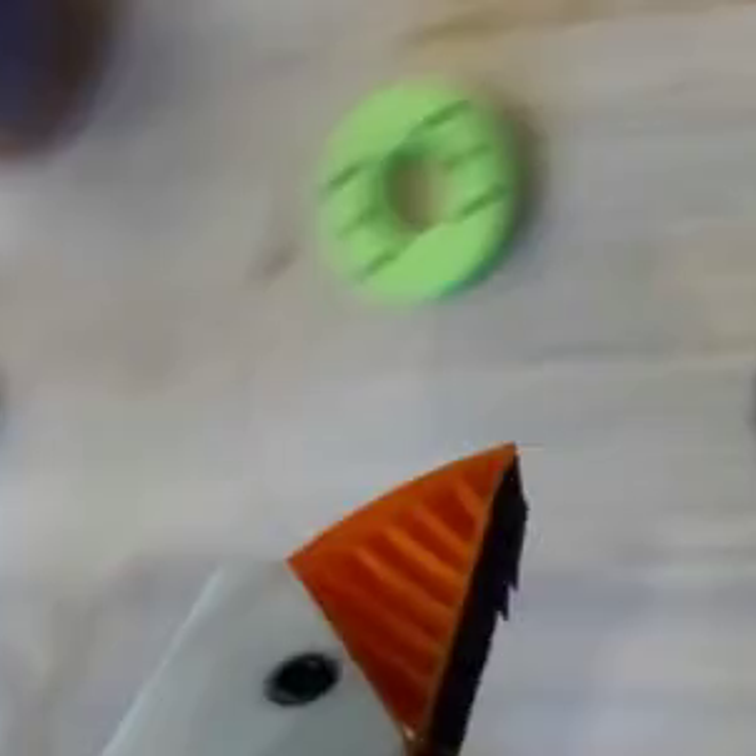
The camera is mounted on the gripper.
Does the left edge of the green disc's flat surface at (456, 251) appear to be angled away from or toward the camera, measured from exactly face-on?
away
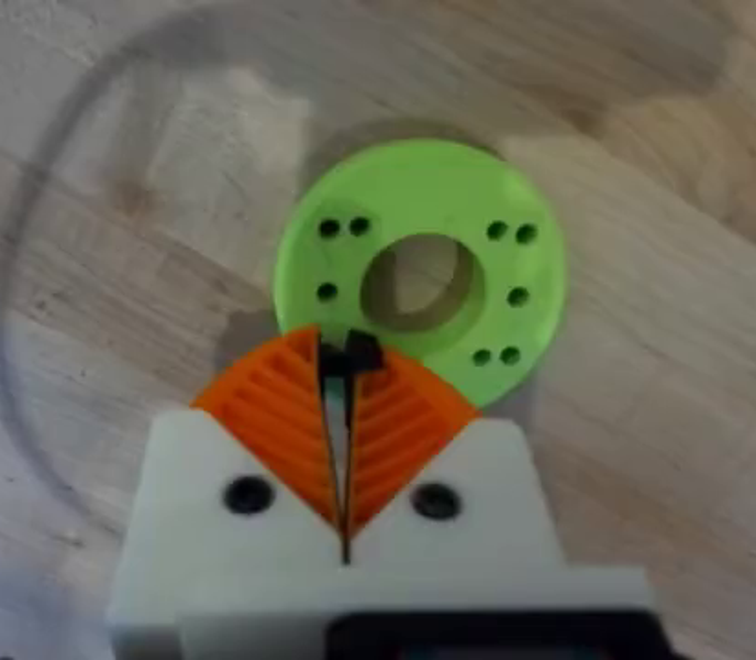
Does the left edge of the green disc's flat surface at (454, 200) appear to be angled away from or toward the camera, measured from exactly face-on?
toward
